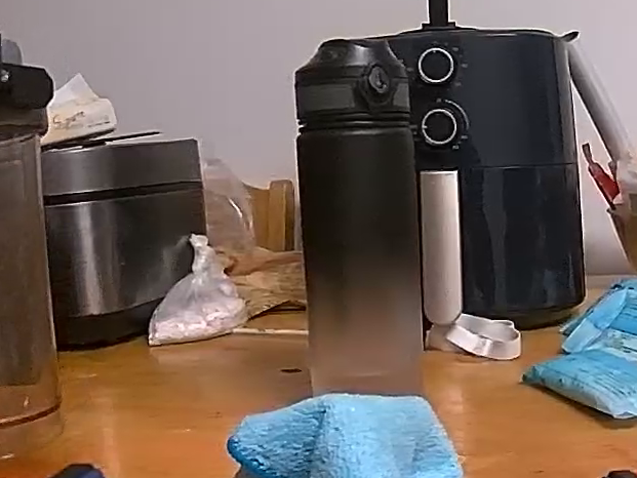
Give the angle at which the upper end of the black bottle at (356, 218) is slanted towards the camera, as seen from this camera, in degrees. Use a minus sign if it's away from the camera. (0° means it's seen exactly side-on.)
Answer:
8
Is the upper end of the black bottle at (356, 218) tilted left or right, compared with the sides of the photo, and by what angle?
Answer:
4° left.
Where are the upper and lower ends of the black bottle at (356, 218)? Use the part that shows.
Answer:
(345, 39) and (367, 397)
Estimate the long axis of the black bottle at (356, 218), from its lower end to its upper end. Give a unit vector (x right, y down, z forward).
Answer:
[-0.07, -0.98, -0.16]
